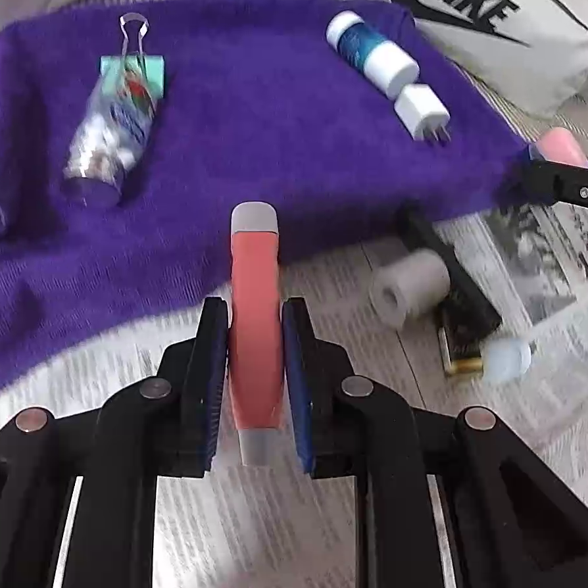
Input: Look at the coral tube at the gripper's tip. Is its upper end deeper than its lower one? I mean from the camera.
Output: Yep.
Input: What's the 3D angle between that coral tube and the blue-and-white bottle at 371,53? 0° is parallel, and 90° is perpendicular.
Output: 33 deg.
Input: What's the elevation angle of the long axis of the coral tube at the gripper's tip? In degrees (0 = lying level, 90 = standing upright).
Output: 7 deg.
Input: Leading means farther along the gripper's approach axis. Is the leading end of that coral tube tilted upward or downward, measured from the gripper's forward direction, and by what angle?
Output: 45 deg upward.
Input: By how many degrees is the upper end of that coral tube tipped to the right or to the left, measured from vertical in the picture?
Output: 0 deg.
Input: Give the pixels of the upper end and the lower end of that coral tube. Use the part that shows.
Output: 255,202 and 255,465
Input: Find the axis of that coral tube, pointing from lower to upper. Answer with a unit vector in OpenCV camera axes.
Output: (-0.04, -0.96, 0.29)
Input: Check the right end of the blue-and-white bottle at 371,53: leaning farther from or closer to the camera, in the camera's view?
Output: Closer to the camera.
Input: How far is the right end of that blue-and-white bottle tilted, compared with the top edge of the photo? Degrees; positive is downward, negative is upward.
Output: 38
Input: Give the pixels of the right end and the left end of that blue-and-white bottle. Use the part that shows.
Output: 410,86 and 330,22
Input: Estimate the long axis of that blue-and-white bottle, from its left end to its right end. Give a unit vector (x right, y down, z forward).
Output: (0.57, 0.79, -0.22)
